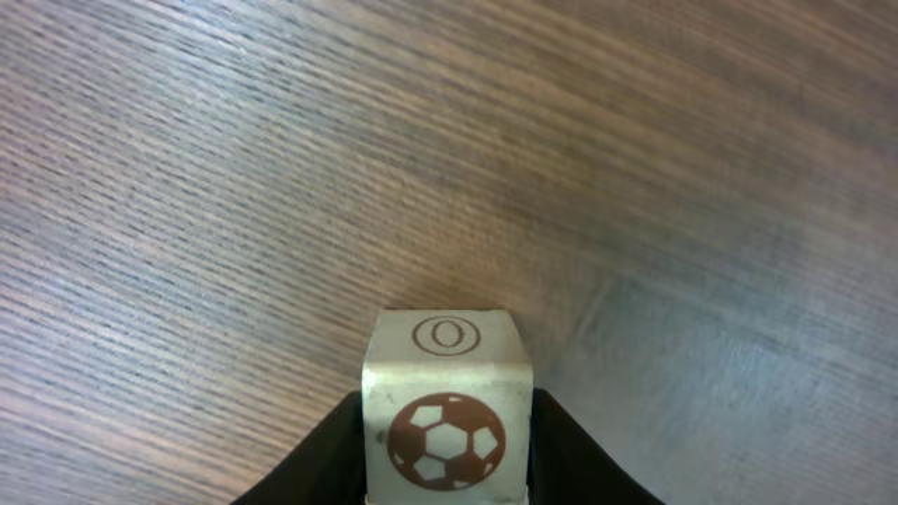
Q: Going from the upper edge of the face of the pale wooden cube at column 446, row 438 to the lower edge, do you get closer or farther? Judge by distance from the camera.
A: Farther
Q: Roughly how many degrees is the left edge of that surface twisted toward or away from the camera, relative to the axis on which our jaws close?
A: 1° toward the camera
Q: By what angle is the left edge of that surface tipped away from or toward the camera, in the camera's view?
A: 1° toward the camera
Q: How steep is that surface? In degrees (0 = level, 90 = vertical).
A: 4°
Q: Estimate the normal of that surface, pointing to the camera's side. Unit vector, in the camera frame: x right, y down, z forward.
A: [0.01, 0.16, -0.99]
